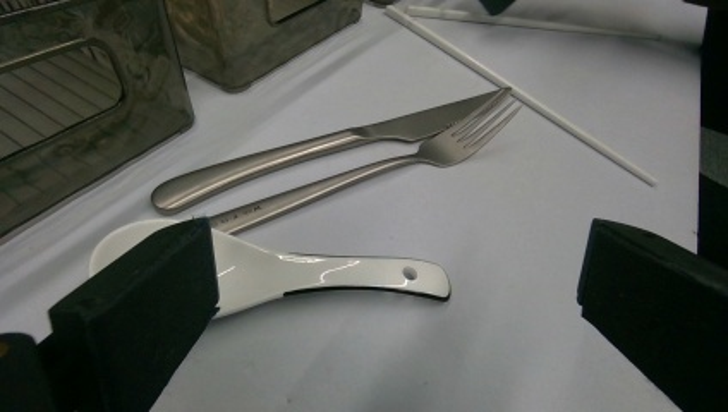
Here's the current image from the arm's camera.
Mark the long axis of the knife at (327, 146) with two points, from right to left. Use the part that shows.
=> (499, 101) and (149, 194)
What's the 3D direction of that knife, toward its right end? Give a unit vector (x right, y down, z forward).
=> x=0.88, y=-0.30, z=0.36
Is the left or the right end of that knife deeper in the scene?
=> Right.
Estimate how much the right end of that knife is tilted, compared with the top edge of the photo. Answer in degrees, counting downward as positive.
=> -15
